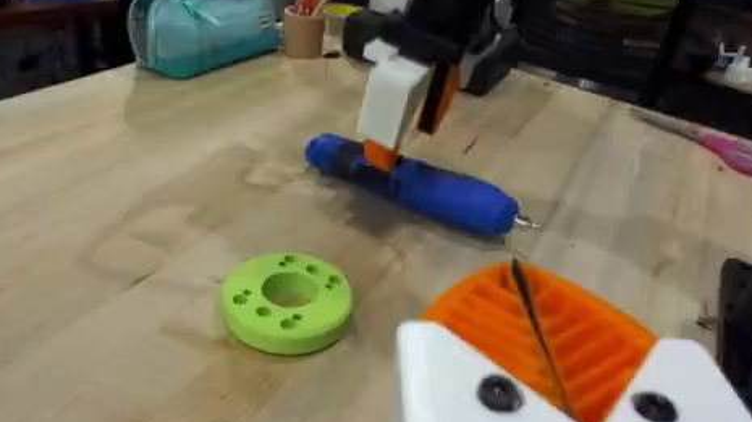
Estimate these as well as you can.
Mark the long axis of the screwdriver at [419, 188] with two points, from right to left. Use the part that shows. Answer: [535, 229] and [305, 149]
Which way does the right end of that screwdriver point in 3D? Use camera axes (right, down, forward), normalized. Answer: [0.88, 0.32, -0.36]
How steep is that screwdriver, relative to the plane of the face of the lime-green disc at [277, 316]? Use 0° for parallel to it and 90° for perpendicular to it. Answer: 3 degrees
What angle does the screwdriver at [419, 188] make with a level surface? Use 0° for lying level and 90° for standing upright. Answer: 2 degrees
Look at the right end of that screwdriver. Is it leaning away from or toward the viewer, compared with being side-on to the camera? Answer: Toward
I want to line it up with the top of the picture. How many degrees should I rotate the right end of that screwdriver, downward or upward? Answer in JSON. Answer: {"turn": "up", "degrees": 19}
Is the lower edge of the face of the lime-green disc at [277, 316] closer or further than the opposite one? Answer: Closer
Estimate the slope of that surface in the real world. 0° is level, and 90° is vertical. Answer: 0 degrees
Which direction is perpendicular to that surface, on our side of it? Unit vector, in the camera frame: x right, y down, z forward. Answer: [0.14, -0.84, -0.53]
